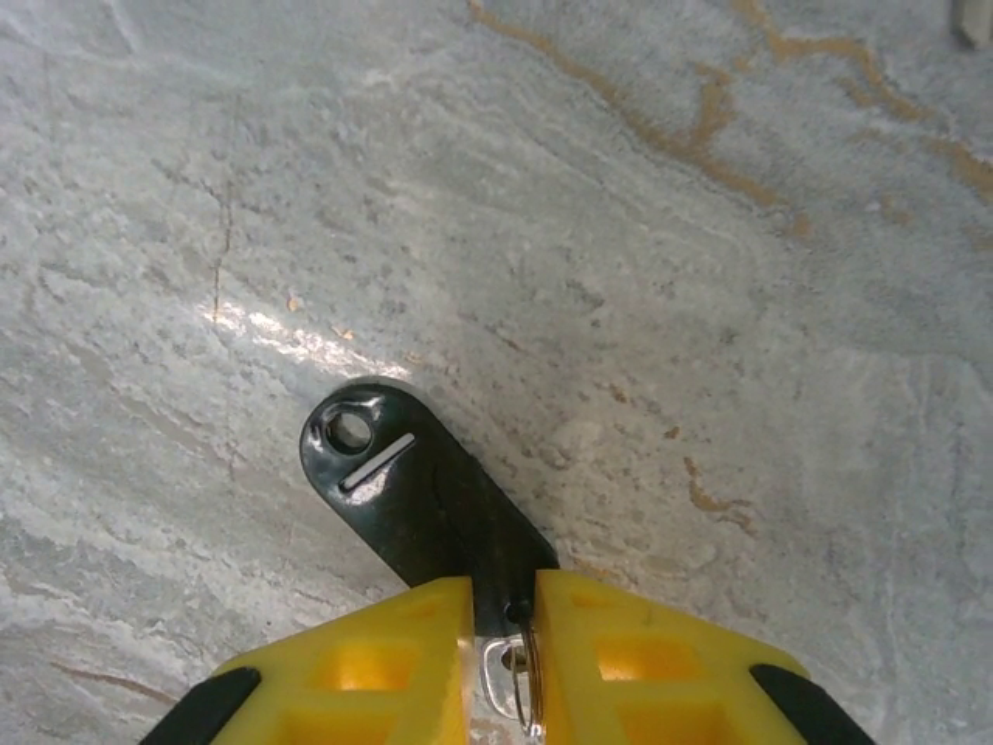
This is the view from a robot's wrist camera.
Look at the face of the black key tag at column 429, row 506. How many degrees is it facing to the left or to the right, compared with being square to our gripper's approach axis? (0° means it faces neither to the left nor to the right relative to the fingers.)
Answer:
4 deg left
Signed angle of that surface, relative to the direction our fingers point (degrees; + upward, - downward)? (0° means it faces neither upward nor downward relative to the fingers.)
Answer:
8
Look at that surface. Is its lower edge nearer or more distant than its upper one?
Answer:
More distant
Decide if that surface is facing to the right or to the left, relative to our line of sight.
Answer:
Left
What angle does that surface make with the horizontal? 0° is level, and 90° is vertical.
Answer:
5 deg
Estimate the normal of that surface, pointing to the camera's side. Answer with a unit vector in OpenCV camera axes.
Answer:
[-0.07, 0.29, -0.95]
